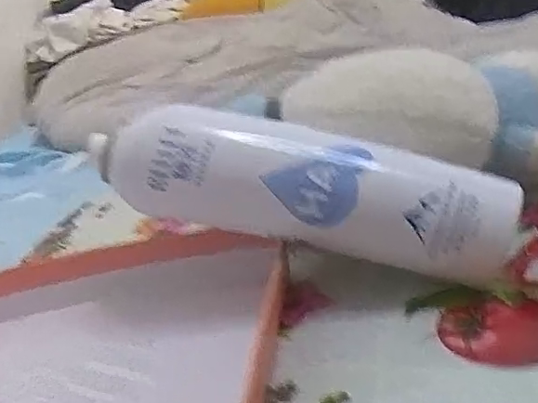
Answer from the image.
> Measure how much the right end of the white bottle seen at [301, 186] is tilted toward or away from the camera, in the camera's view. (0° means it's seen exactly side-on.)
9° toward.
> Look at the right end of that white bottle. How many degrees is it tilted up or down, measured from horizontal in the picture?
13° down.
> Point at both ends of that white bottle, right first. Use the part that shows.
[516, 246] and [86, 148]
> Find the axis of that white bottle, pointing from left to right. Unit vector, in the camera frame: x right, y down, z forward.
[0.95, 0.25, -0.19]
